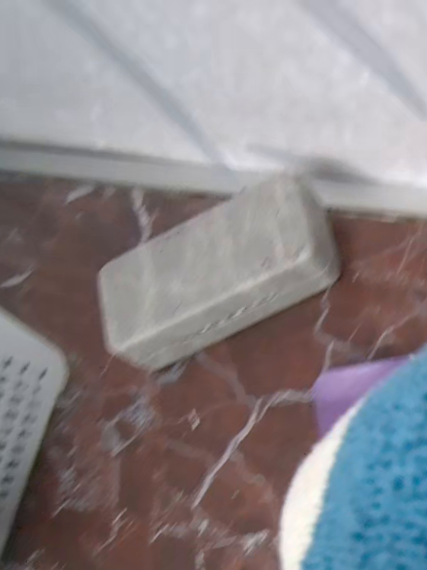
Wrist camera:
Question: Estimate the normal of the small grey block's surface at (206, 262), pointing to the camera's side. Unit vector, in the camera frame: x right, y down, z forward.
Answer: (-0.65, -0.38, -0.66)

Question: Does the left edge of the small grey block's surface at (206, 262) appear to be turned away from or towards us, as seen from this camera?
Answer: Away from us.

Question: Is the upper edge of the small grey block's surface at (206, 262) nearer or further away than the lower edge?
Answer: Further away.

